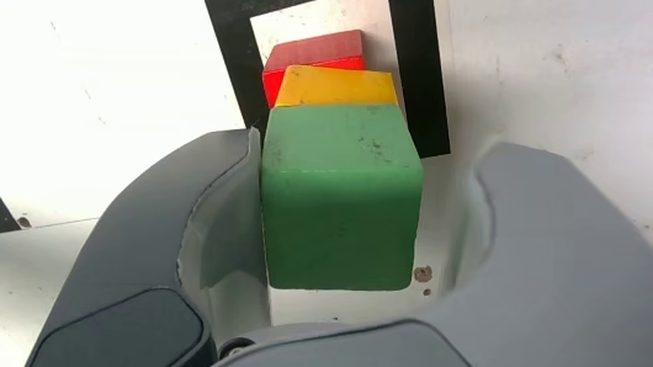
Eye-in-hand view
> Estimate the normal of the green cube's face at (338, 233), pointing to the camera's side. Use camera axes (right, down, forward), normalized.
x=0.02, y=0.45, z=-0.89
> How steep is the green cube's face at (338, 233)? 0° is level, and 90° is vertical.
6°
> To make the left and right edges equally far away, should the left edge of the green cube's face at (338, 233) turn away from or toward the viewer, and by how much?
Turn it away from the viewer by 3°
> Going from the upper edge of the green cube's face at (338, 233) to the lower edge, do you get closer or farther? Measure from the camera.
Farther
